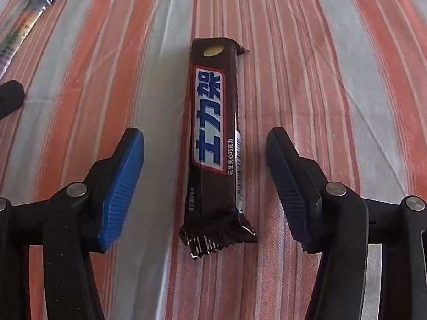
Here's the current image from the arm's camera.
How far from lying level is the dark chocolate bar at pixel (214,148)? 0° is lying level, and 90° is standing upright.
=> 3 deg.
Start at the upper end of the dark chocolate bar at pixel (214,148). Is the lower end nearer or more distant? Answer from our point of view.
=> Nearer.
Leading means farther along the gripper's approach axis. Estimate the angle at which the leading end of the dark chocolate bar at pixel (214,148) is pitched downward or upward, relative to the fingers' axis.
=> Upward by 43 deg.
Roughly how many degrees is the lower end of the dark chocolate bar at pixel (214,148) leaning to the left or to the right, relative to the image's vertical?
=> To the right by 1 deg.
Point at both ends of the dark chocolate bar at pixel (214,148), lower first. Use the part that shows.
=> (214,258) and (212,37)
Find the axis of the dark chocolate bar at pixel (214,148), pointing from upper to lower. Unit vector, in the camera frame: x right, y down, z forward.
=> (0.01, 0.98, -0.21)
